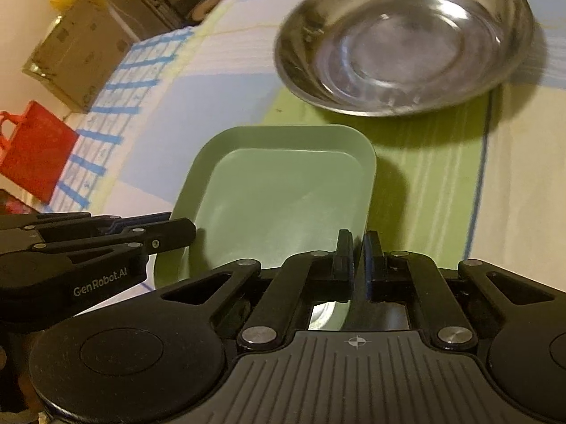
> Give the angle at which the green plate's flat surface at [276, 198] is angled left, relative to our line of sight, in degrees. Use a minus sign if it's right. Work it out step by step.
Normal (right, down, forward): (-0.44, -0.36, -0.83)
Result: 29
